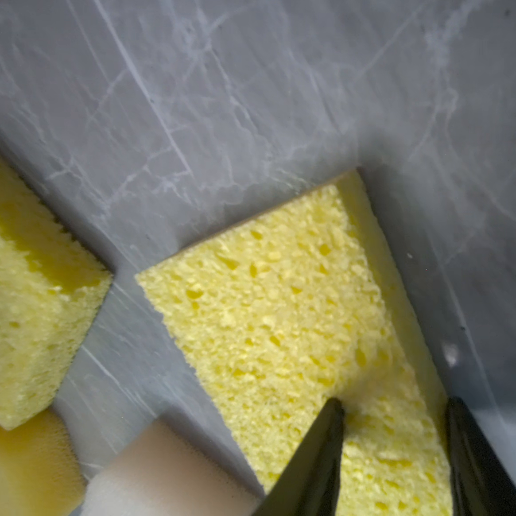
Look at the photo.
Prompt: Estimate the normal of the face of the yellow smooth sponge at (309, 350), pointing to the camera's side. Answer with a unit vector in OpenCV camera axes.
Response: [-0.58, 0.36, -0.73]

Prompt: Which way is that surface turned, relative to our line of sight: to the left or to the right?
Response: To the left

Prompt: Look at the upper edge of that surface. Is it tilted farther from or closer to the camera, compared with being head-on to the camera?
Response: Closer to the camera

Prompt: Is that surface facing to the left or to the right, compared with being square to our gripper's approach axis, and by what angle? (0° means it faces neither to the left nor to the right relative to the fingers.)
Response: 13 degrees to the left

